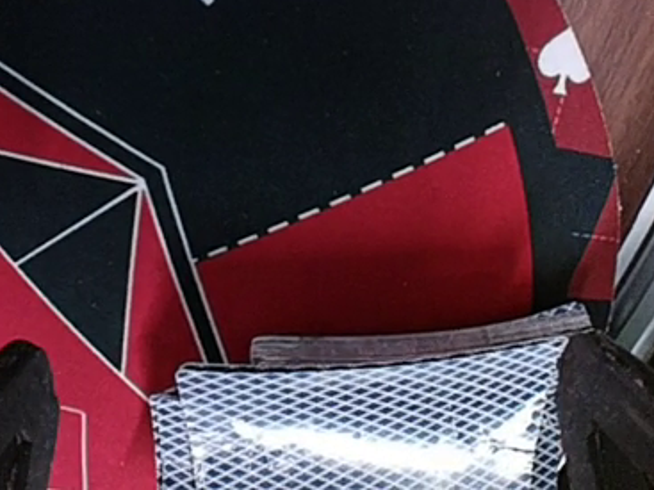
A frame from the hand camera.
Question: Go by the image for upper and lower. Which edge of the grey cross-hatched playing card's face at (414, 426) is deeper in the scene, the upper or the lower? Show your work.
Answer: Normal (right, down, forward): [0.10, 0.21, -0.97]
Result: Lower

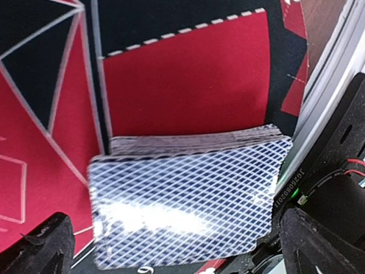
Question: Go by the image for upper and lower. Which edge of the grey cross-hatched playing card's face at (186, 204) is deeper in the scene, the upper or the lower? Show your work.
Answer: Normal (right, down, forward): [0.24, 0.23, -0.94]
Result: Lower

